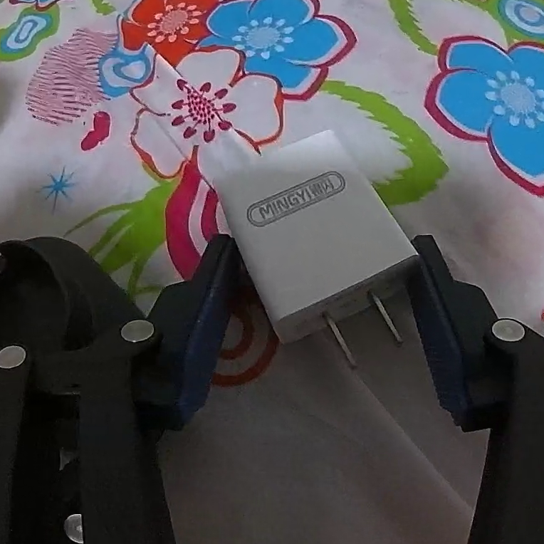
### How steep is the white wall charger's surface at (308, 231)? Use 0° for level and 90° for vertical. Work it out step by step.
Normal (right, down, forward): (-0.12, -0.36, -0.93)
Up: (-0.11, -0.36, -0.93)
Result: 1 deg

